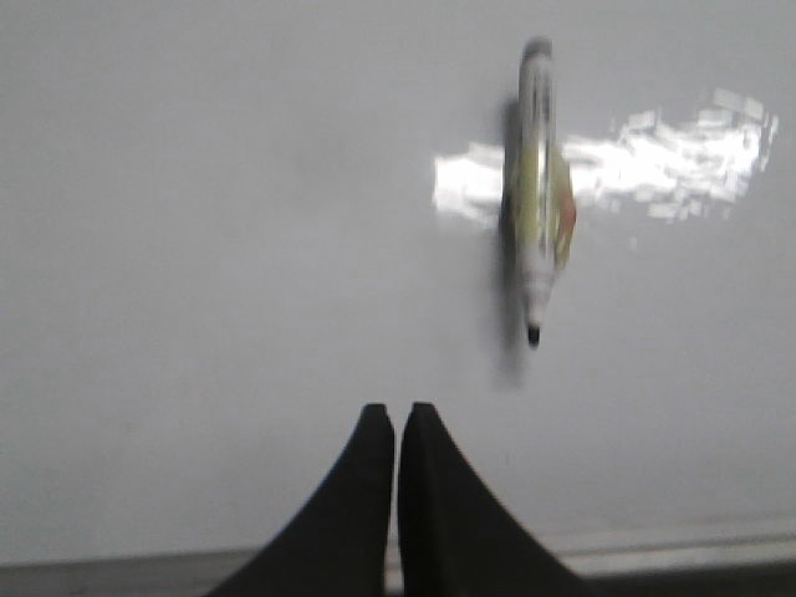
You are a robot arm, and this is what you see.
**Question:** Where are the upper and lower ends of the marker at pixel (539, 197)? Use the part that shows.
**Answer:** (536, 39) and (542, 346)

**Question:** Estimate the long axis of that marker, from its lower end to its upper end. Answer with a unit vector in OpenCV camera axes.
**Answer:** (0.05, -0.96, 0.26)

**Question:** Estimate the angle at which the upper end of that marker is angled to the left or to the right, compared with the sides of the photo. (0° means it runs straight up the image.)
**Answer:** To the left by 1 degree

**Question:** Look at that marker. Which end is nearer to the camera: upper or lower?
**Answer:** The lower end

